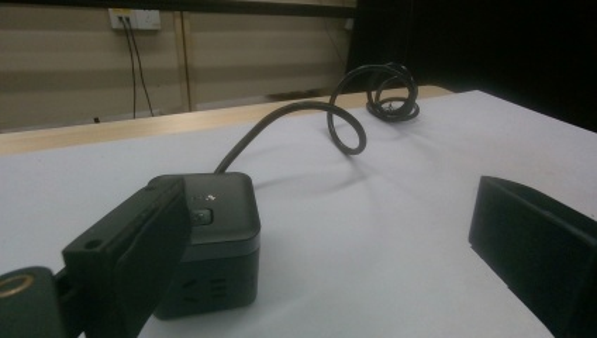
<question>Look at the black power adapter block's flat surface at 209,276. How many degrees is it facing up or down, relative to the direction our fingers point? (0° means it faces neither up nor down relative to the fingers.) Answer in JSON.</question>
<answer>{"direction": "down", "degrees": 17}</answer>
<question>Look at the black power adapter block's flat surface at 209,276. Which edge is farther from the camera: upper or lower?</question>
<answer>Lower.</answer>
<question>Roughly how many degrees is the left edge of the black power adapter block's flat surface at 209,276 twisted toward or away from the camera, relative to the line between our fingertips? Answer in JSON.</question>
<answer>{"direction": "toward", "degrees": 14}</answer>
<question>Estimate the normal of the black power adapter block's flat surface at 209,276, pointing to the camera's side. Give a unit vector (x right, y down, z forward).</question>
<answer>(0.24, 0.55, -0.80)</answer>
